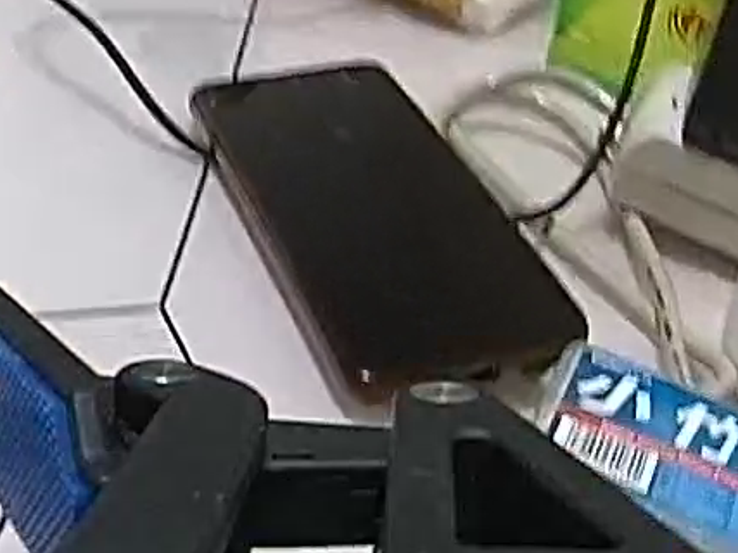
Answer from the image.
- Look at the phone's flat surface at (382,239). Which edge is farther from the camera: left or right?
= The right edge.
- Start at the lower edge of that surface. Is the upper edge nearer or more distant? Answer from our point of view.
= More distant.
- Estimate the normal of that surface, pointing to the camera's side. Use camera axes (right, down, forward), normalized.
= x=0.12, y=-0.80, z=-0.59
